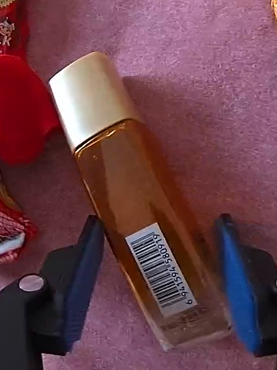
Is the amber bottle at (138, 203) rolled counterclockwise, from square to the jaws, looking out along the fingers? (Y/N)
Y
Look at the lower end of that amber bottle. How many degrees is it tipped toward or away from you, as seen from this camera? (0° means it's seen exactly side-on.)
11° toward.
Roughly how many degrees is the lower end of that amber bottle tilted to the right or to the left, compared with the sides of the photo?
23° right.
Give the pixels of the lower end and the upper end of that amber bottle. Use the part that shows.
(203, 345) and (79, 57)
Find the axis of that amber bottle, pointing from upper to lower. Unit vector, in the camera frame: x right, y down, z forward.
[0.39, 0.90, -0.21]
